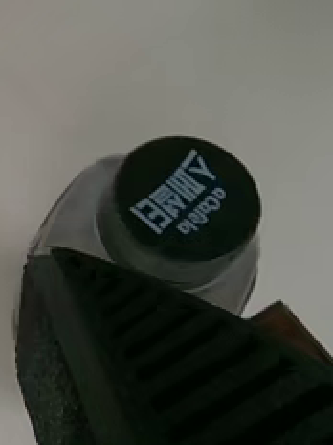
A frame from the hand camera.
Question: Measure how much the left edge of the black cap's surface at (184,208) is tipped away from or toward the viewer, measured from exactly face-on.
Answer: 18° toward the viewer.

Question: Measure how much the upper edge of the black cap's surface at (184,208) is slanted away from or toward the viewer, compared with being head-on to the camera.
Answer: 24° away from the viewer.

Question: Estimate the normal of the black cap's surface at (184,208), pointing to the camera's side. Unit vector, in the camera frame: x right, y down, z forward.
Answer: (0.26, -0.38, -0.89)

